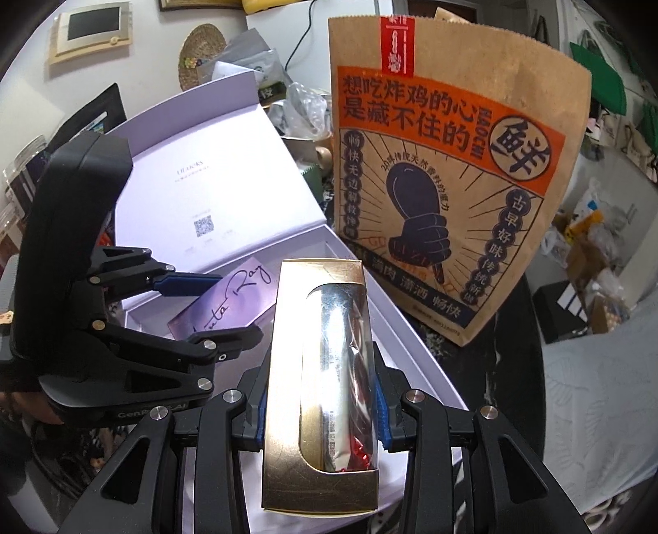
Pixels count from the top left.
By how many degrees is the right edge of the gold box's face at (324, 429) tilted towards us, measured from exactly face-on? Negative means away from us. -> -2
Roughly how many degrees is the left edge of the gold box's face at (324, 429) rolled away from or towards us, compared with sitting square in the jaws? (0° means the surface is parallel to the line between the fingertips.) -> towards by 2°
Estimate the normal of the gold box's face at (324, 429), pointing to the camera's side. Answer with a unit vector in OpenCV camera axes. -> x=0.05, y=-0.64, z=-0.77
